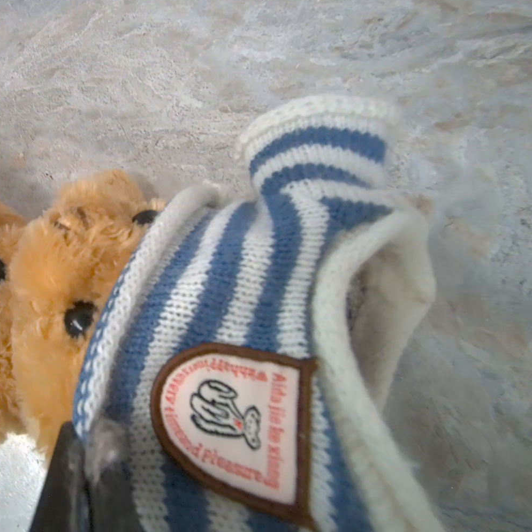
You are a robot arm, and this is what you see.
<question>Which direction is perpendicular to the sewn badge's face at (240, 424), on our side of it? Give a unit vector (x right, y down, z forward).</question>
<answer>[0.31, -0.30, -0.90]</answer>
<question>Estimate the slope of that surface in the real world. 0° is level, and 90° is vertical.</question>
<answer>10 degrees</answer>
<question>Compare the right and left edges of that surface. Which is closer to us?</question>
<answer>The left edge</answer>
